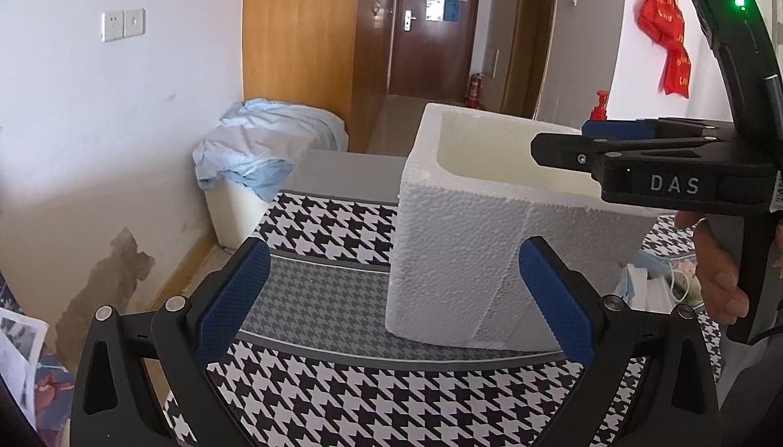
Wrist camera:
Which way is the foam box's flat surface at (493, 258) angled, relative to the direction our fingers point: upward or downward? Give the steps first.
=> Normal (right, down, forward): [-0.19, 0.59, -0.78]
Fingers: [0.00, -0.49, 0.87]
Result: Downward.
